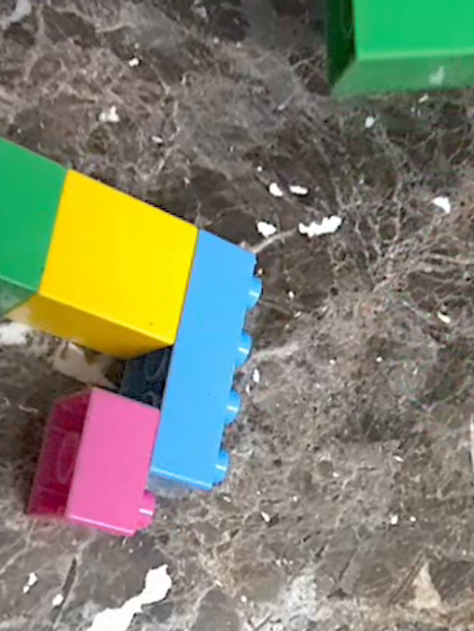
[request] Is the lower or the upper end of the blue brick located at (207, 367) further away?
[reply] upper
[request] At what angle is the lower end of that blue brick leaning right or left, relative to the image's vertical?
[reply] left by 11°
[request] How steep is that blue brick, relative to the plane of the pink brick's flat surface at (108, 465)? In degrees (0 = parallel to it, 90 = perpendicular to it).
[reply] 0°
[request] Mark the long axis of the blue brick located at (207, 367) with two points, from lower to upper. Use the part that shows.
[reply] (181, 494) and (233, 238)
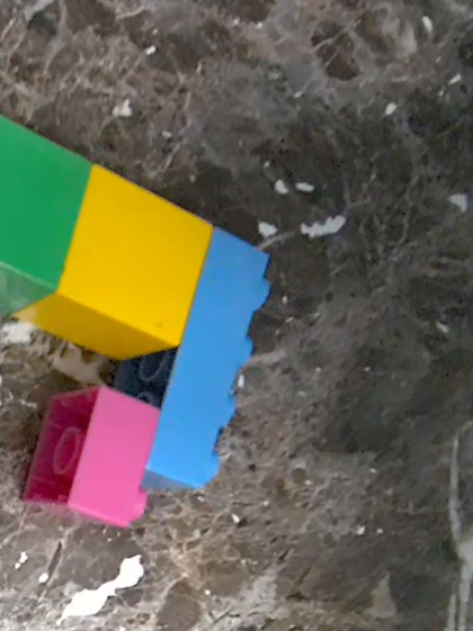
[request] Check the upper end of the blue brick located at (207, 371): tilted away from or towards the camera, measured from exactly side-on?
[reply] away
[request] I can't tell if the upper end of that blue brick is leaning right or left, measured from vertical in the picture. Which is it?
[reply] right
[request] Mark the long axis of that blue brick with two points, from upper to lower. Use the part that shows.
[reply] (245, 234) and (173, 495)
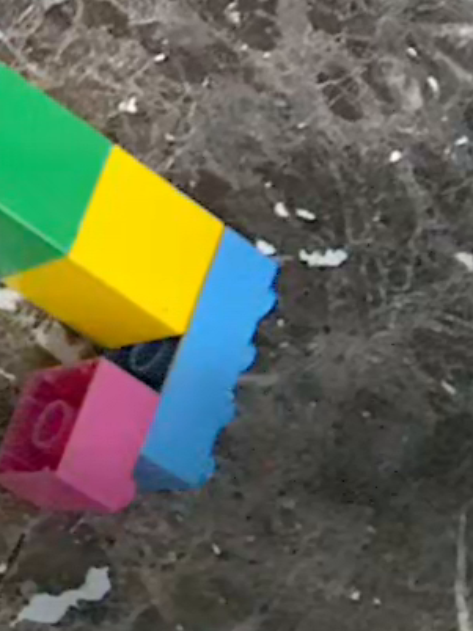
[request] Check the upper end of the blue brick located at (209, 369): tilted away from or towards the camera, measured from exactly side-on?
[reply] away
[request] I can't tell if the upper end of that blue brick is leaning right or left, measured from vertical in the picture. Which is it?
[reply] right
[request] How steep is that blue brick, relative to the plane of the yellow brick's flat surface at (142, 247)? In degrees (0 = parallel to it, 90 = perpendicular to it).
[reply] 2°
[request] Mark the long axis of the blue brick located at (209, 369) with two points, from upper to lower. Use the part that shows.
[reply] (257, 237) and (162, 495)
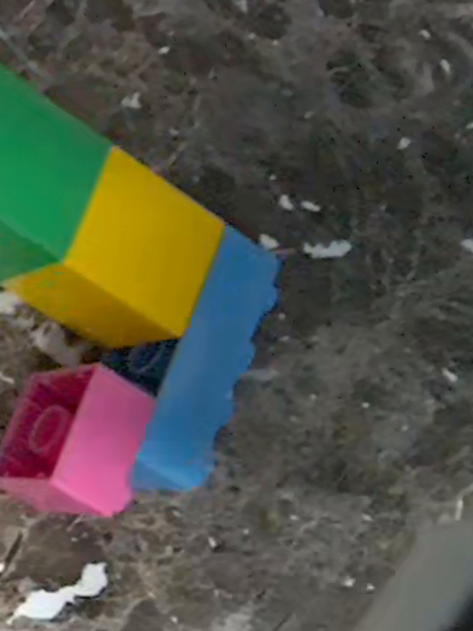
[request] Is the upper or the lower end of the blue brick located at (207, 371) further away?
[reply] upper
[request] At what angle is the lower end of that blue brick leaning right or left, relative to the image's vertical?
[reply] left by 21°
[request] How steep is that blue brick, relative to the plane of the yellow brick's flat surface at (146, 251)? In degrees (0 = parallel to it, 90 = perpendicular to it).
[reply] 1°
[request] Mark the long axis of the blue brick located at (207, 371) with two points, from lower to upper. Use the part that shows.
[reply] (158, 497) and (259, 237)
